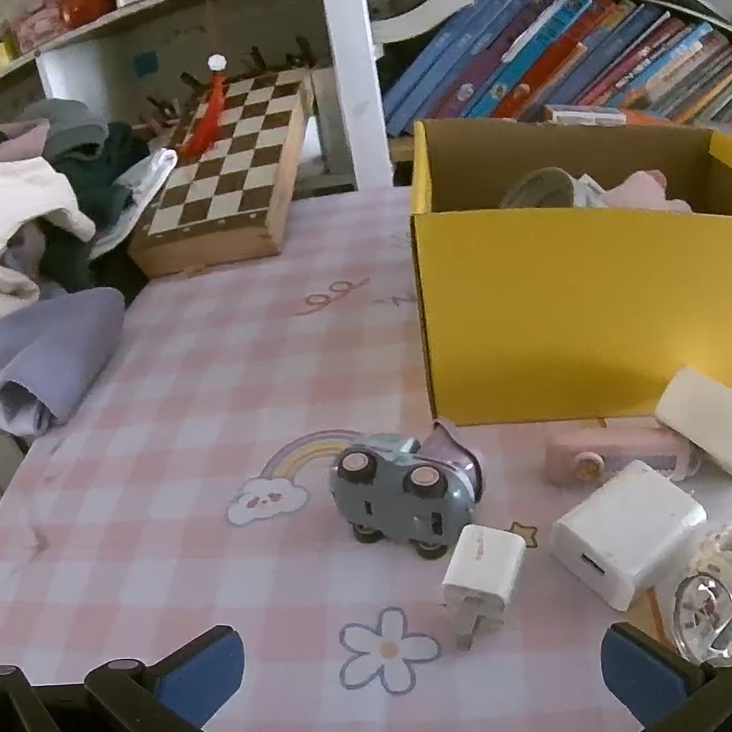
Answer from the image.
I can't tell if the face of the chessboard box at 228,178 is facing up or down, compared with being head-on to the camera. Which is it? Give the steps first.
Normal (right, down, forward): [-0.19, -0.47, -0.86]
Result: up
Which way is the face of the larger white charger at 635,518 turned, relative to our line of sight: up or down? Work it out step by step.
Normal (right, down, forward): [-0.17, -0.78, -0.60]
Result: up
